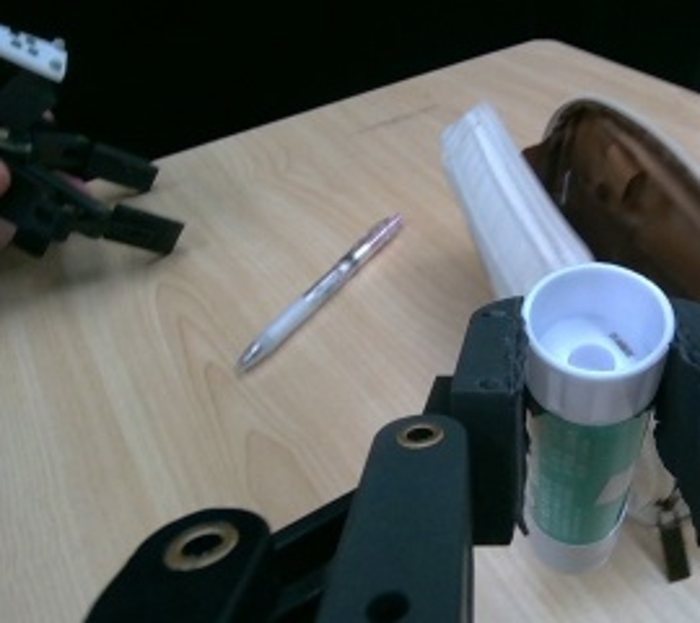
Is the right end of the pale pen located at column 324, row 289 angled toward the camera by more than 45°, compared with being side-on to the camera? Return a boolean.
False
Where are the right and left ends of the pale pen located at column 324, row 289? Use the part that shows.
column 400, row 217 and column 241, row 368
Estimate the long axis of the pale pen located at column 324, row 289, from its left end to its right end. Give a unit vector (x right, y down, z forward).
x=0.59, y=-0.64, z=0.49
